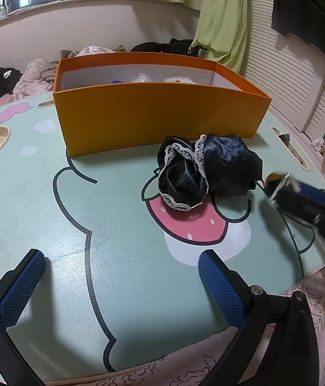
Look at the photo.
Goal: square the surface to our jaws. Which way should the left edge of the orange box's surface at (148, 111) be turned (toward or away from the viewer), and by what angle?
Turn it away from the viewer by 13 degrees.

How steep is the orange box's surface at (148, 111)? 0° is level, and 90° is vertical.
86 degrees.

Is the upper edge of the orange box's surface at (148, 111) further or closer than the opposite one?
Closer.

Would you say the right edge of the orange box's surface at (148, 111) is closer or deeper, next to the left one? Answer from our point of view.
Deeper.

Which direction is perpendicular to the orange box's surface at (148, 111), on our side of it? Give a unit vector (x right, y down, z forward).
(0.33, 0.83, -0.45)

